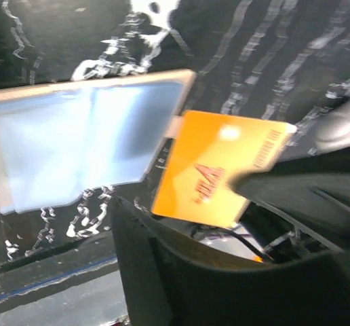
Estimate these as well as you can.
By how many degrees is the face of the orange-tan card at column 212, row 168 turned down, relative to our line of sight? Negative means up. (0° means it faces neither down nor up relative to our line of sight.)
42
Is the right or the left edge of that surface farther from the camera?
Right.
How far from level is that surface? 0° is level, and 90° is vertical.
28°.
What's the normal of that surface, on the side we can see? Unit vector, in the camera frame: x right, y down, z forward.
[0.17, 0.64, -0.75]
